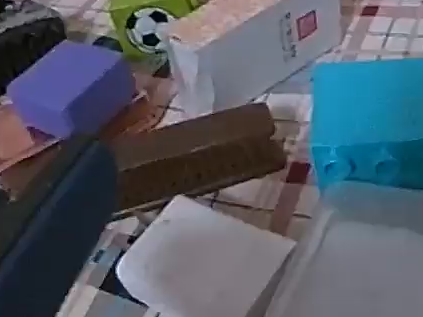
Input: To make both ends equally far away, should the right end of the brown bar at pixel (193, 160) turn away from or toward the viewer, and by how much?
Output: Turn it 4° away from the viewer
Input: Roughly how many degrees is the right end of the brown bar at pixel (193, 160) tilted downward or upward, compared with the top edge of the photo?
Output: 15° up
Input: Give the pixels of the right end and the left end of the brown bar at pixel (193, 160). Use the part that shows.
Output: (281, 134) and (105, 183)
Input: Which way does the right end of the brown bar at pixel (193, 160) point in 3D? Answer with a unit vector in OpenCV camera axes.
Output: [0.96, -0.28, -0.05]
